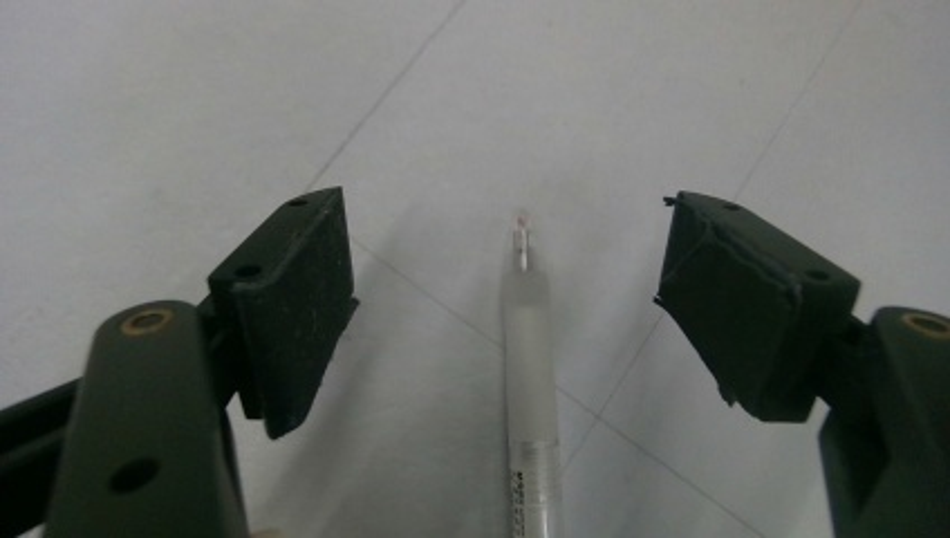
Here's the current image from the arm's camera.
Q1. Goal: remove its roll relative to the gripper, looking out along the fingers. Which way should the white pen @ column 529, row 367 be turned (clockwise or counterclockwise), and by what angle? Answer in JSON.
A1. {"turn": "CW", "degrees": 2}

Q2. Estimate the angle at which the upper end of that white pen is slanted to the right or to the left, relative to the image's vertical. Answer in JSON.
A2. {"direction": "left", "degrees": 3}

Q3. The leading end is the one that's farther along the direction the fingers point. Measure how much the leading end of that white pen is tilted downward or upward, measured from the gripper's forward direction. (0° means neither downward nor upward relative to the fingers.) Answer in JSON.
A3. {"direction": "up", "degrees": 62}

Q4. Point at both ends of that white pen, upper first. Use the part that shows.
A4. column 520, row 216 and column 539, row 536

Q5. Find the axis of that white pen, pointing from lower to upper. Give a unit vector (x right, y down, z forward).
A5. x=-0.04, y=-0.98, z=0.19

